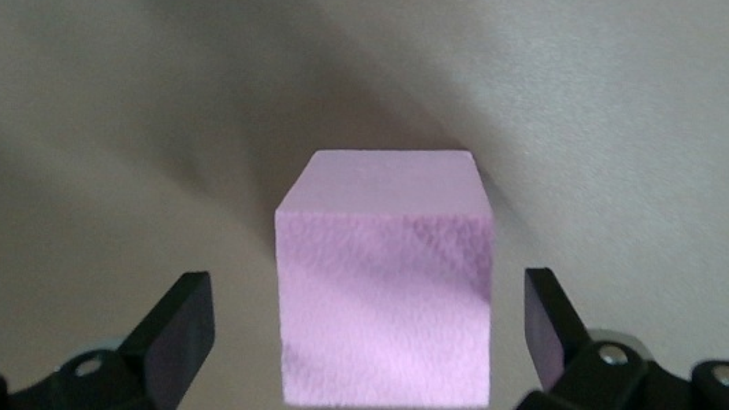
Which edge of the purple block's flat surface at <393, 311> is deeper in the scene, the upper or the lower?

The lower edge

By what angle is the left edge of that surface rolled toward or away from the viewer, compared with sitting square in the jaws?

2° away from the viewer

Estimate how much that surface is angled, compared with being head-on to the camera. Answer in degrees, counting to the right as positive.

-3

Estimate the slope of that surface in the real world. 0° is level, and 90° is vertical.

2°

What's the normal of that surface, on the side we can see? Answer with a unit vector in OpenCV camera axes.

x=-0.10, y=0.33, z=-0.94

